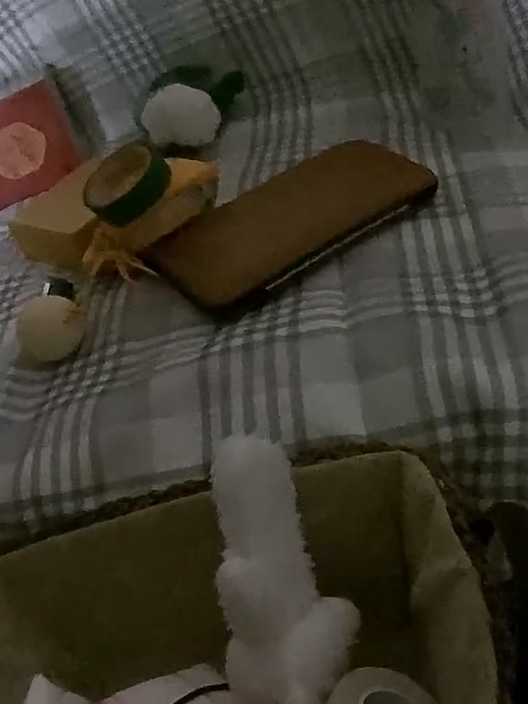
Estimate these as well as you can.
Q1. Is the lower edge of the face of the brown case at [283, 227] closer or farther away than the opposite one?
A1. closer

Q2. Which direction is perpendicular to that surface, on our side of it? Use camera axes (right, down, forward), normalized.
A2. [-0.25, -0.65, -0.72]

